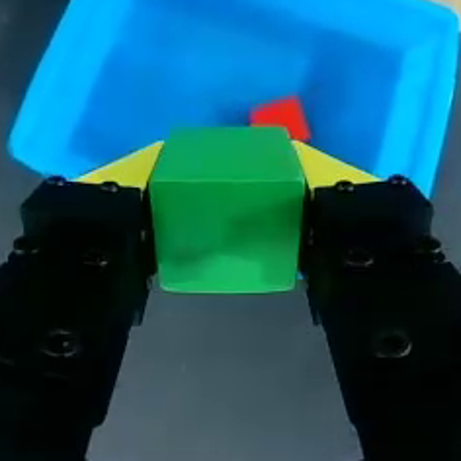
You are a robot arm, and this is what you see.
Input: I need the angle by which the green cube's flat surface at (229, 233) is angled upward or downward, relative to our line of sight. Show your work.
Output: Normal (right, down, forward): (0.03, 0.55, -0.84)
Result: 34 degrees downward
